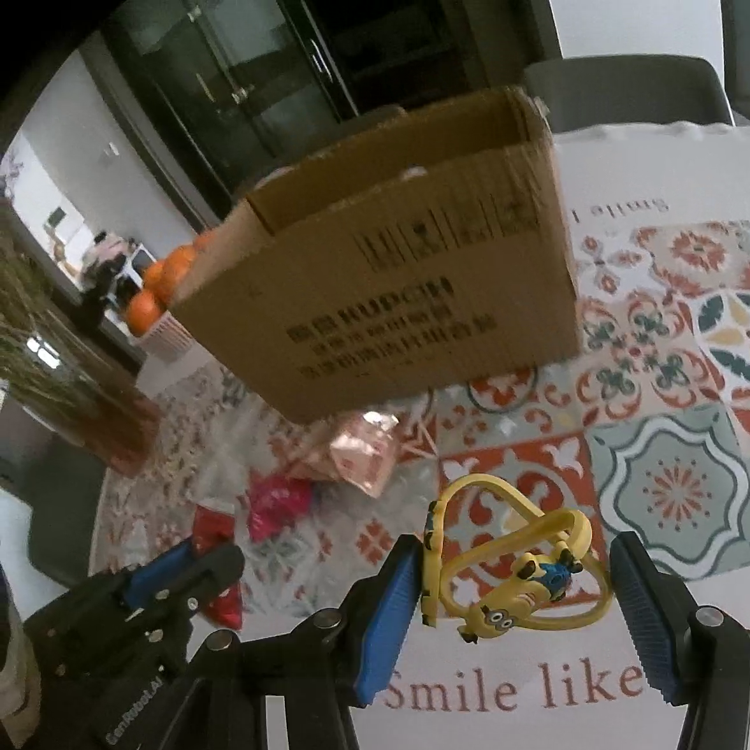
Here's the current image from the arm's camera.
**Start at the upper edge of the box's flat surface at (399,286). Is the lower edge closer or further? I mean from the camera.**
further

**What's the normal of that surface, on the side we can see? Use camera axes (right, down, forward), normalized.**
x=-0.09, y=0.80, z=-0.59

